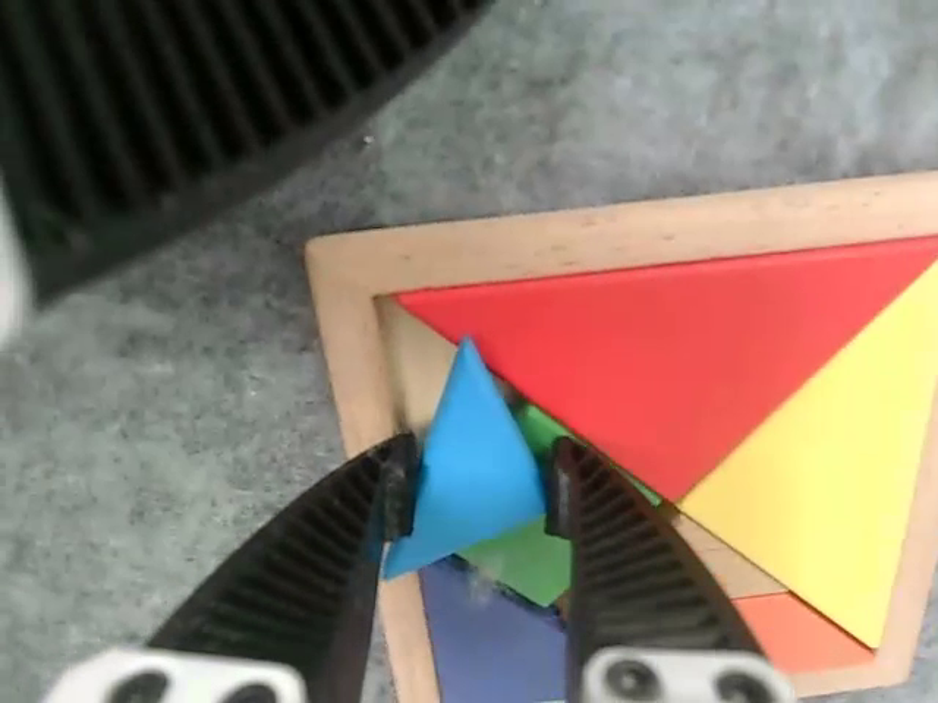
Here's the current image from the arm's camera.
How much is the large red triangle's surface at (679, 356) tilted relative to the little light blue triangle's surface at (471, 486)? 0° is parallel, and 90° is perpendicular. 11°
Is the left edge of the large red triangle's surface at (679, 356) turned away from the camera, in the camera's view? No
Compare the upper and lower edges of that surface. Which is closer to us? The upper edge
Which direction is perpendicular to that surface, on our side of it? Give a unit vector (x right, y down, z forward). (0.11, 0.36, -0.92)
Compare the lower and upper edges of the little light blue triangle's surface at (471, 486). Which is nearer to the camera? The upper edge
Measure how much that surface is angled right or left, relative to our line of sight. Left by 3°
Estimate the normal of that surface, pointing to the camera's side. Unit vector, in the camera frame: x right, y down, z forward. (-0.05, 0.25, -0.97)
